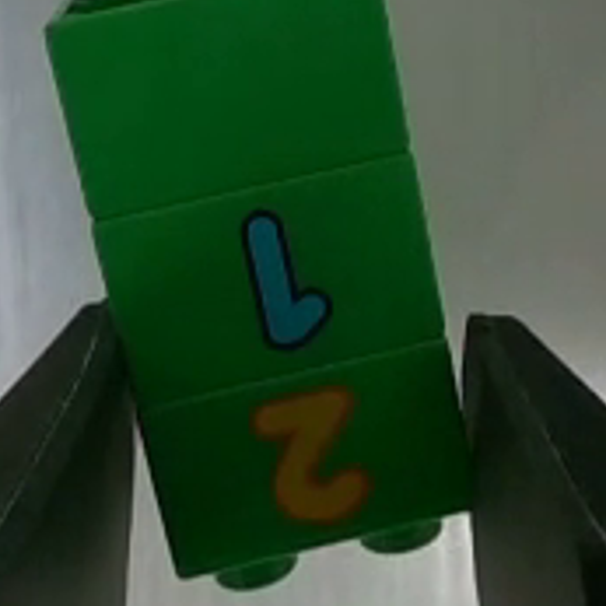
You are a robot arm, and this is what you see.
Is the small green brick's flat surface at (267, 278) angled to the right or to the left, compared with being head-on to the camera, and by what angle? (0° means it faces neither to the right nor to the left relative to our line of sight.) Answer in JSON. {"direction": "none", "degrees": 0}
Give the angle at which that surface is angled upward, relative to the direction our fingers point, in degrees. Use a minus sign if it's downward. 40
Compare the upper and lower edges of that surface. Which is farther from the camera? Lower
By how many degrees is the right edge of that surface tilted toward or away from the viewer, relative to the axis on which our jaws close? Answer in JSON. {"direction": "away", "degrees": 2}
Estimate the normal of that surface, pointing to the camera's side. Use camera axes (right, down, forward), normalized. (0.03, 0.27, -0.96)
